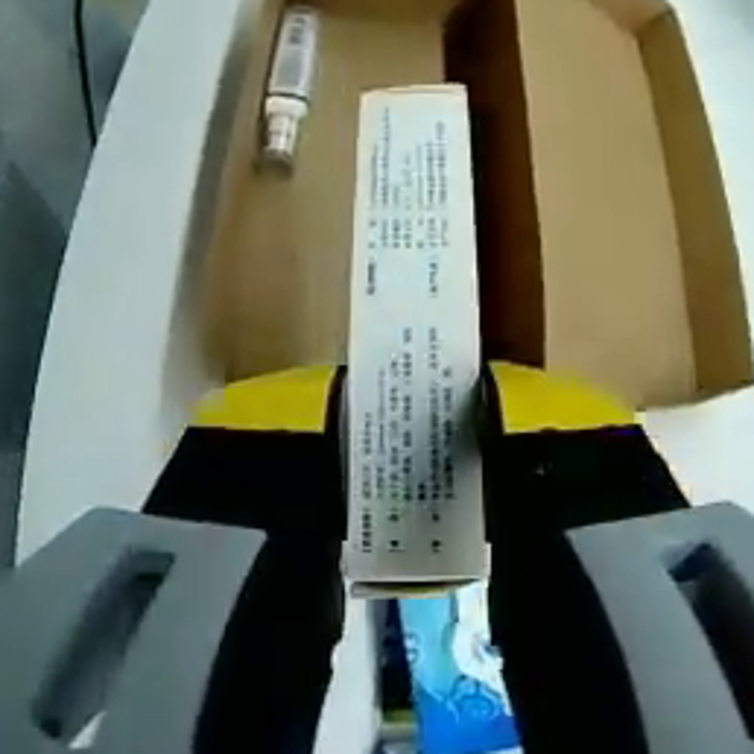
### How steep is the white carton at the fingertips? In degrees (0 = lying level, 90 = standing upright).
2 degrees.

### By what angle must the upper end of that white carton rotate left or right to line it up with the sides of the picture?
Turn it right by 1 degree.

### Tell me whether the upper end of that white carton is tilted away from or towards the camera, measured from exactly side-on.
Away.

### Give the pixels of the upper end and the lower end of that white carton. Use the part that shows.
(411, 86) and (418, 597)

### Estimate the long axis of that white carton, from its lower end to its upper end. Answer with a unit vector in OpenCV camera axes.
[0.01, -0.98, 0.20]

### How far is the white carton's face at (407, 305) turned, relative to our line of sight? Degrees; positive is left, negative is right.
2

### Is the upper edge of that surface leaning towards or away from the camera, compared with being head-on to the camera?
Away.

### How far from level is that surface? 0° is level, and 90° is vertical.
10 degrees.

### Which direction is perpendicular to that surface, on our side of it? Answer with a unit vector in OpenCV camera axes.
[-0.08, -0.21, -0.98]

